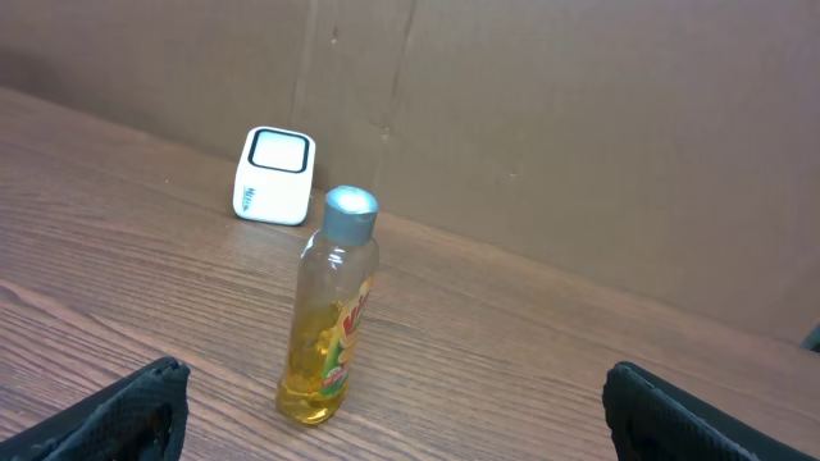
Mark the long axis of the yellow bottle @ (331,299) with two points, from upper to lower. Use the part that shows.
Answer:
(353,187) and (308,423)
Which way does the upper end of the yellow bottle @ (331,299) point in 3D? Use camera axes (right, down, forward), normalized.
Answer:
(0.23, -0.92, -0.33)
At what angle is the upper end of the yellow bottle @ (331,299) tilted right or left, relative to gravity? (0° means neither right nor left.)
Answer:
1 degree left
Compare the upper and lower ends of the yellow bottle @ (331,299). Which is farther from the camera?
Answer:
the lower end
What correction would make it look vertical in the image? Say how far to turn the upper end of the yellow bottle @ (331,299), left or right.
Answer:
turn it 11 degrees left
